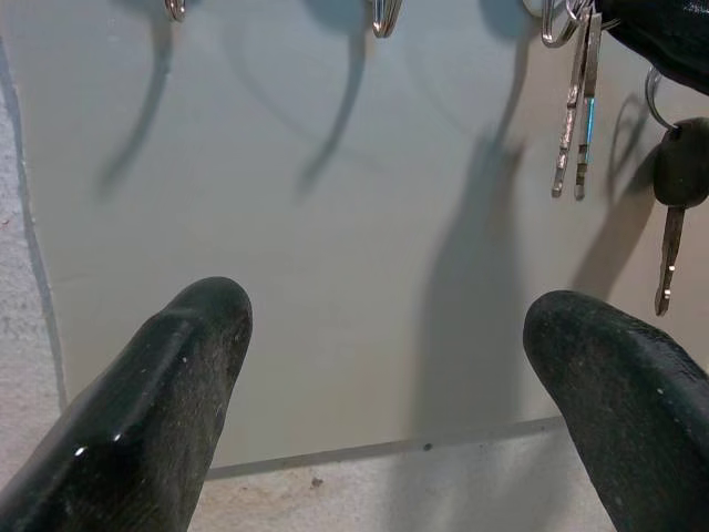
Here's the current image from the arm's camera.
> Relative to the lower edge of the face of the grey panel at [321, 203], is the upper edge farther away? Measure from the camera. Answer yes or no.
No.
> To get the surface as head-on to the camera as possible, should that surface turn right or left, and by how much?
Turn it 8 degrees left.
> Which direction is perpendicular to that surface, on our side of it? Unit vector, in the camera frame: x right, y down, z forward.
x=0.20, y=0.31, z=-0.93
